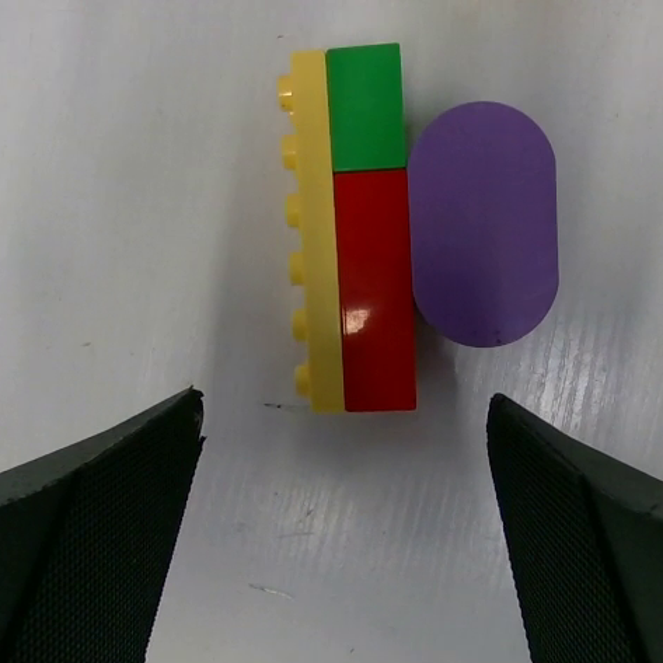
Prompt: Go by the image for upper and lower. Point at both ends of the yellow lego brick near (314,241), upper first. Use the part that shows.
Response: (302,51) and (324,412)

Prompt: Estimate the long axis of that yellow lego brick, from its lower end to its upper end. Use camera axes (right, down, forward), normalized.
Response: x=-0.06, y=-1.00, z=-0.08

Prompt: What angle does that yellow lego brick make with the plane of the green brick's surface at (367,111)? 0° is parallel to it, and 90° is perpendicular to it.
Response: 0°

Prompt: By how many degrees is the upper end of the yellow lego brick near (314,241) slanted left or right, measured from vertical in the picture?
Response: left by 3°

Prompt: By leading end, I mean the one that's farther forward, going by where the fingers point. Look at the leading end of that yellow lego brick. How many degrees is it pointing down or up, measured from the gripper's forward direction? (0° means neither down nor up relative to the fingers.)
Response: up by 45°

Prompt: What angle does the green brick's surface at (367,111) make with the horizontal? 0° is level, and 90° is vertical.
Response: 1°

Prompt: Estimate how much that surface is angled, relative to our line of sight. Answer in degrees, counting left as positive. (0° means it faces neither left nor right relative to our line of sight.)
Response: 4

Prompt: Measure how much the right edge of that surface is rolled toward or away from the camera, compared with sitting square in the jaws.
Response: toward the camera by 4°

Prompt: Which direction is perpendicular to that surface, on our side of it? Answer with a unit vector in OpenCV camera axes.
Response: x=-0.13, y=0.08, z=-0.99

